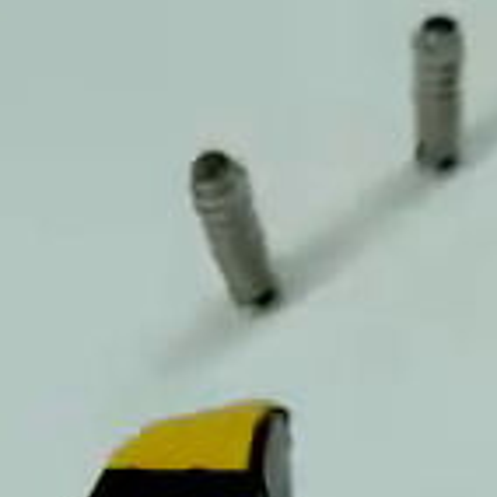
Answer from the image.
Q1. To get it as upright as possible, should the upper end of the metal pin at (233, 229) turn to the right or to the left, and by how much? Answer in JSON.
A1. {"turn": "left", "degrees": 1}

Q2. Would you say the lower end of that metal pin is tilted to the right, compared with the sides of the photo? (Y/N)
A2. Y

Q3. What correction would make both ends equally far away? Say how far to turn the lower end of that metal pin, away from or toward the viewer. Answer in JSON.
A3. {"turn": "toward", "degrees": 50}

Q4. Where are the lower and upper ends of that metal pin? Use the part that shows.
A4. (261, 307) and (208, 151)

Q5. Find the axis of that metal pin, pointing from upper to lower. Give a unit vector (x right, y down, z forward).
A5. x=0.20, y=0.60, z=0.78

